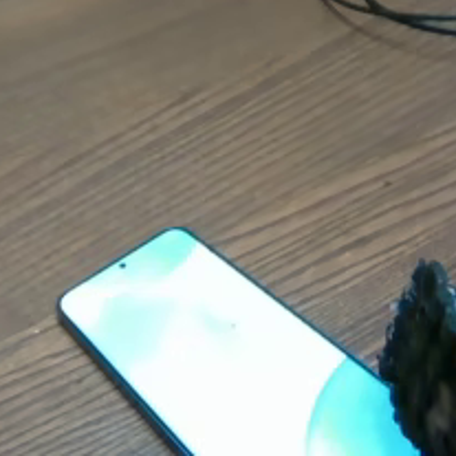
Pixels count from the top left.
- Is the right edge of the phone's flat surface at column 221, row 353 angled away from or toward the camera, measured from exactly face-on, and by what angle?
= 2 deg toward the camera
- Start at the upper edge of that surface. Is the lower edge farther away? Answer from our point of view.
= No
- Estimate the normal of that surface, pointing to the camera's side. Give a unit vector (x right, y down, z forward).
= (-0.03, -0.72, -0.69)
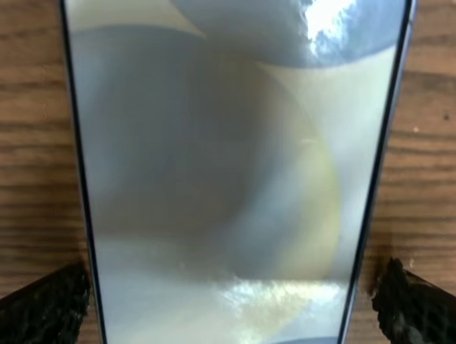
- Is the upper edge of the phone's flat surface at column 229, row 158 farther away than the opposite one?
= No
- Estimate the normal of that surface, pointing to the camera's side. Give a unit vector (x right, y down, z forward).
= (0.00, 0.32, -0.95)
